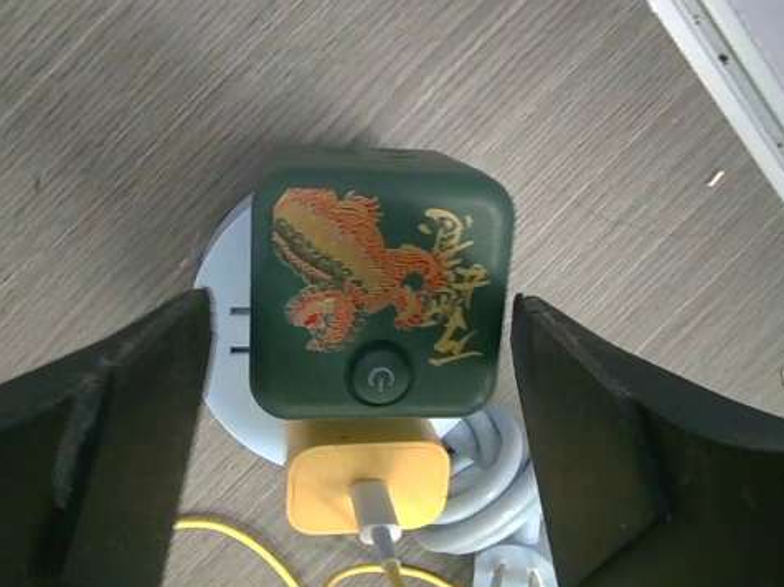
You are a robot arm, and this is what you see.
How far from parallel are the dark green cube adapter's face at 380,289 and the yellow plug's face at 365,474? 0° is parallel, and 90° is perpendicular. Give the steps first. Normal (right, down, forward): [0.16, 0.31, -0.94]
Other normal: [0.19, 0.36, -0.91]
Result: 3°
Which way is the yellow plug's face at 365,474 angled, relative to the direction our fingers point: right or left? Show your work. Normal (right, down, forward): [0.19, 0.36, -0.91]
Fingers: [-0.01, -0.82, 0.57]
Result: right
